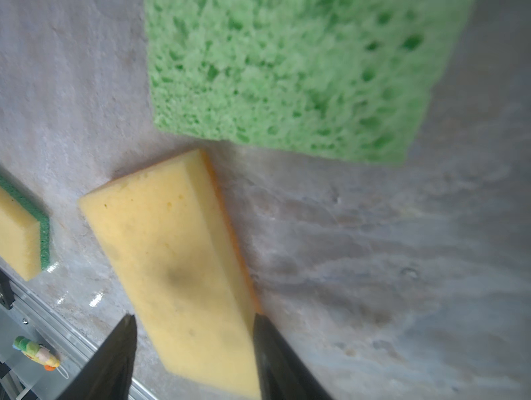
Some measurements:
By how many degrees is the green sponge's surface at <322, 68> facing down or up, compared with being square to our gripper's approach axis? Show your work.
Normal (right, down, forward): (-0.22, 0.44, -0.87)
Fingers: (-0.28, -0.45, 0.85)
Result: down by 3 deg
